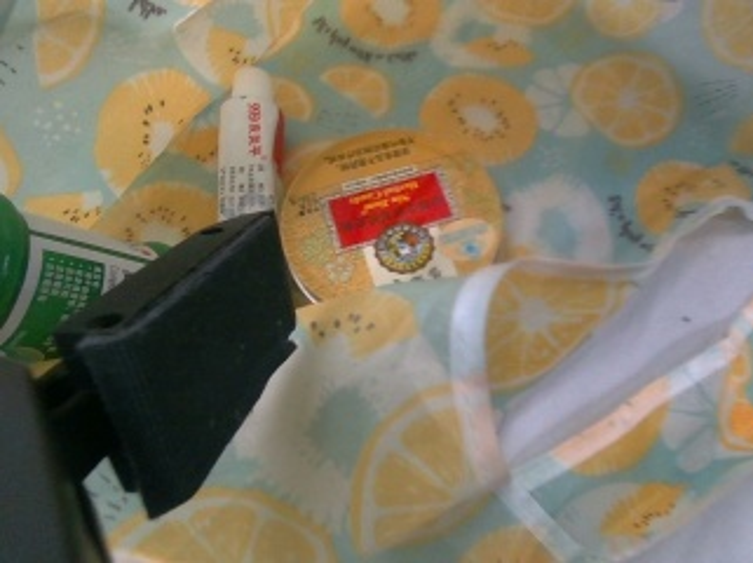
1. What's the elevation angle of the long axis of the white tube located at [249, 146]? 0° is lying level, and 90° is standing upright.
1 degree.
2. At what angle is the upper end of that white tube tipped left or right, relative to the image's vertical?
2 degrees right.
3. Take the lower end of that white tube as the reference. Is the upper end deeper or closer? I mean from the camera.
Deeper.
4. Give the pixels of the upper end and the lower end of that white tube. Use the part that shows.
[251, 66] and [246, 221]
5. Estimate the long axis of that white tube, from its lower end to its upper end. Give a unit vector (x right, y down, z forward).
x=-0.07, y=-0.92, z=0.39
